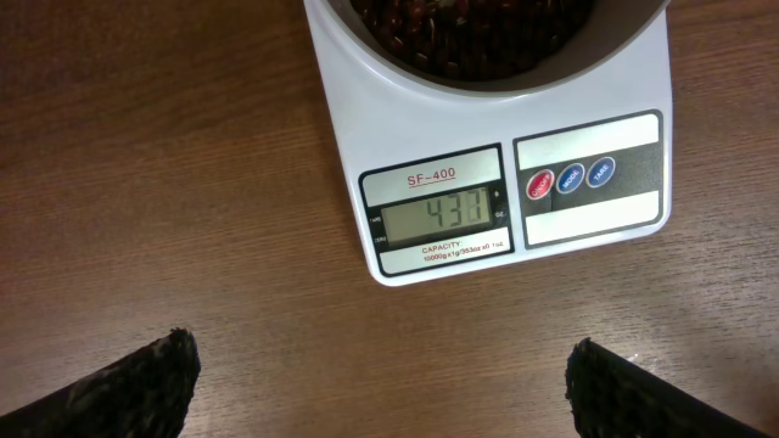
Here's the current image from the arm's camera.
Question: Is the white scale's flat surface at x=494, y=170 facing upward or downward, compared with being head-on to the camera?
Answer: Downward.

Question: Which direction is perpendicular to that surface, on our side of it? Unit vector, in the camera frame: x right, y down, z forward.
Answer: [-0.01, 0.28, -0.96]

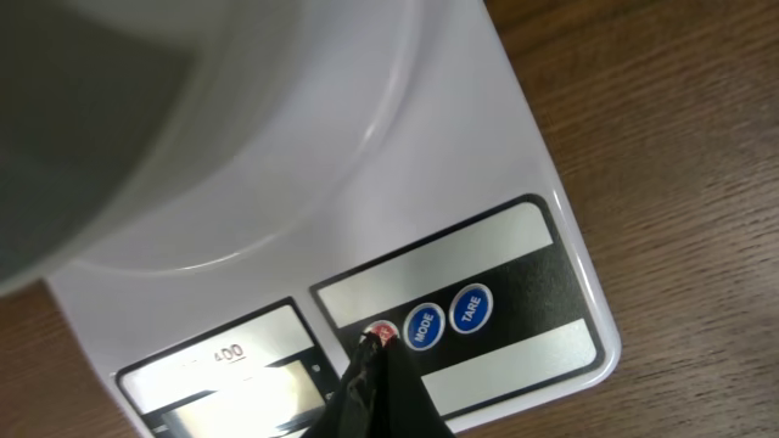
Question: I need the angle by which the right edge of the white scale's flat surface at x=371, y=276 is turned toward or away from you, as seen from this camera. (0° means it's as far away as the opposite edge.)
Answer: 8 degrees toward me.

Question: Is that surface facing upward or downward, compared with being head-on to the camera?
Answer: Downward.

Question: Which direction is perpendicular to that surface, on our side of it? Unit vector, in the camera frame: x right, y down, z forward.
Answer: [-0.09, 0.22, -0.97]

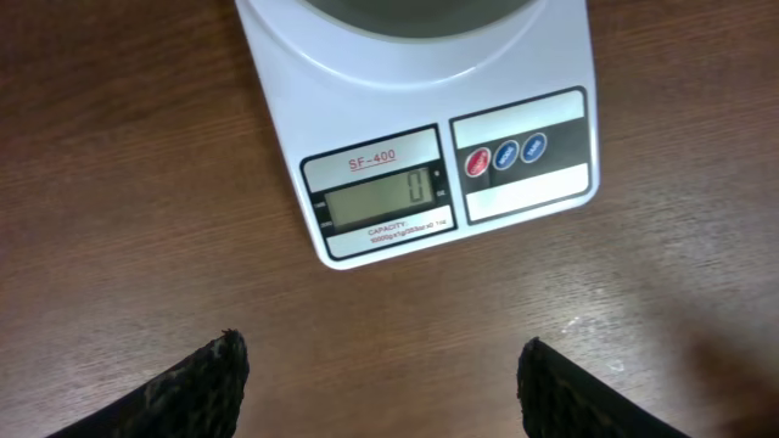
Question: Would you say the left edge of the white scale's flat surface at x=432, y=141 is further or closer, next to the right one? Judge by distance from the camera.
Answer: Closer.

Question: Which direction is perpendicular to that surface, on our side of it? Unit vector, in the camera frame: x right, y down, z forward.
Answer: [0.10, 0.34, -0.94]

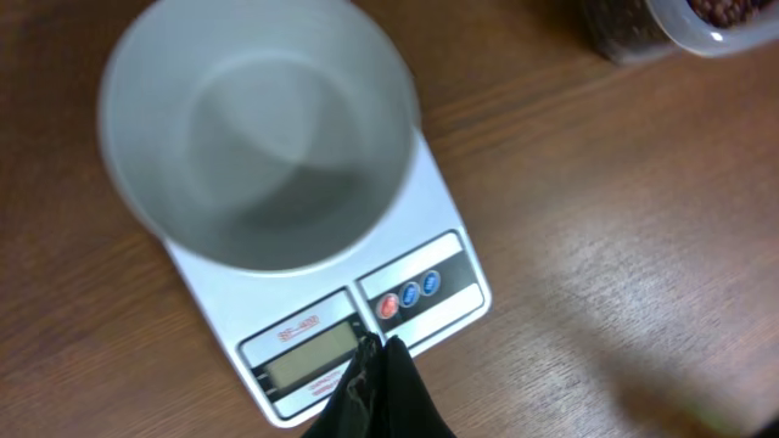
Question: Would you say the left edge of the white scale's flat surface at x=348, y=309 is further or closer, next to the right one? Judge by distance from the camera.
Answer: Closer.

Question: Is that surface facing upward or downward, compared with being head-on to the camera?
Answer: Downward.

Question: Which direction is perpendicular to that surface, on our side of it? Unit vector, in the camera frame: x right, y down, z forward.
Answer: [0.25, 0.10, -0.96]

